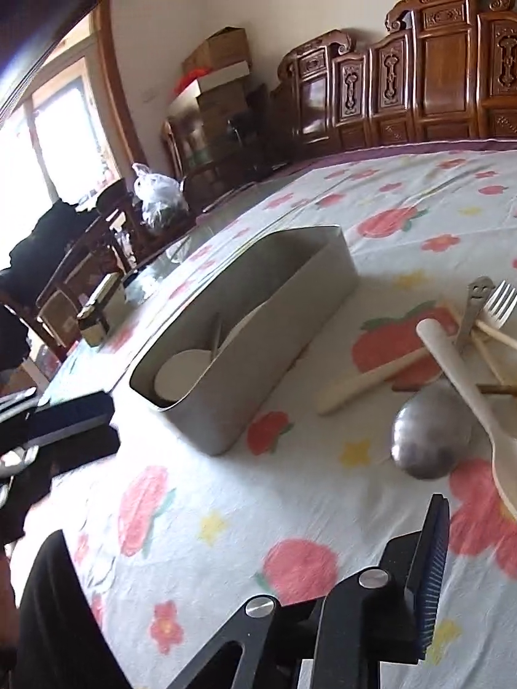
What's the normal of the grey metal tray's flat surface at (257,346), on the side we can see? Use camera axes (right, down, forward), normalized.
[0.61, 0.15, -0.78]
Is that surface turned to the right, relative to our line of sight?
Yes
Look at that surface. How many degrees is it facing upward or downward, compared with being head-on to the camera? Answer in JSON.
{"direction": "down", "degrees": 11}
